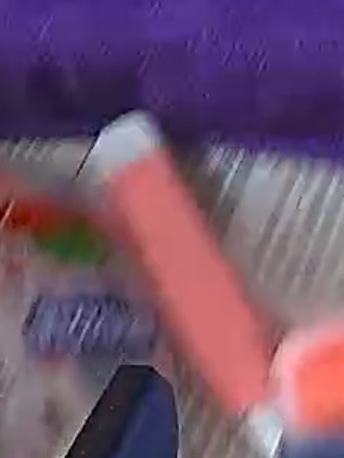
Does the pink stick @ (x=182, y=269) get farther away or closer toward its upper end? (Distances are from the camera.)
Farther away
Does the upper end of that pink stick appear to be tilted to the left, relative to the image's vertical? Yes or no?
Yes
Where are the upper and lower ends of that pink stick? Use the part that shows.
(x=104, y=129) and (x=266, y=406)
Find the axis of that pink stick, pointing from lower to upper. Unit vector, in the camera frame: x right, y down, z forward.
[-0.41, -0.70, 0.58]
